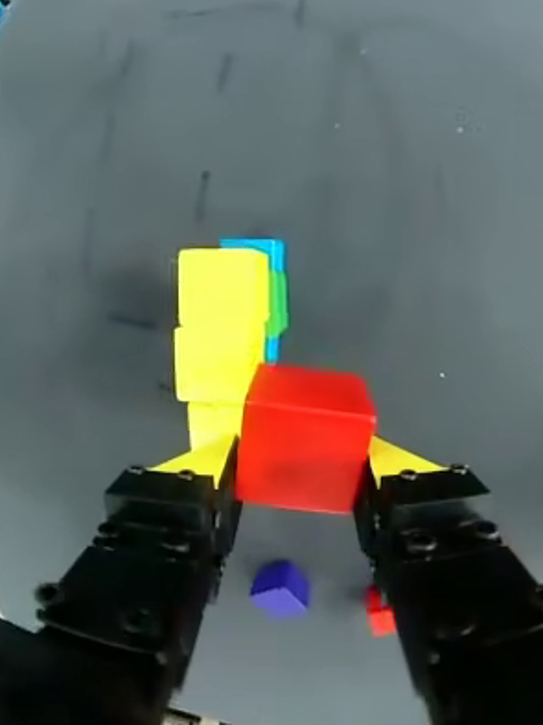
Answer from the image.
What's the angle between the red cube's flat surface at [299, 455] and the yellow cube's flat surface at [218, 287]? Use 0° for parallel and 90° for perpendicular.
4°
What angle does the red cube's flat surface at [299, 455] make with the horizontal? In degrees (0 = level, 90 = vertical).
5°
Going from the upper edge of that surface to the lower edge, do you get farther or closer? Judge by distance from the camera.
farther
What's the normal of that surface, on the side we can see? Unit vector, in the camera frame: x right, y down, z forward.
x=-0.11, y=0.27, z=-0.96
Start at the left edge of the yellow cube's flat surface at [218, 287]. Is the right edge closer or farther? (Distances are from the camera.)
closer
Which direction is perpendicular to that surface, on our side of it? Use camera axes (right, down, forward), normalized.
x=-0.13, y=0.20, z=-0.97
